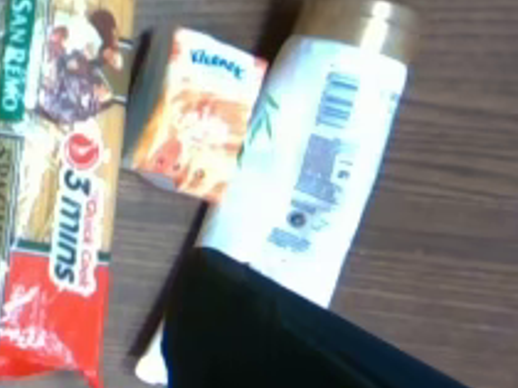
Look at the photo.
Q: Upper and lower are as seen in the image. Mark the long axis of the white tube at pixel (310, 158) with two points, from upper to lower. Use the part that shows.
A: (350, 29) and (270, 285)
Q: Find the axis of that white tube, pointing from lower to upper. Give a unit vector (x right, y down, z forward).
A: [0.30, -0.95, -0.09]
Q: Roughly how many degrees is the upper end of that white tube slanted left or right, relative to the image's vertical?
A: 17 deg right
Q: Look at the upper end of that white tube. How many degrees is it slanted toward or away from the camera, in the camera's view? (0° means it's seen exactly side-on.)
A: 2 deg toward the camera
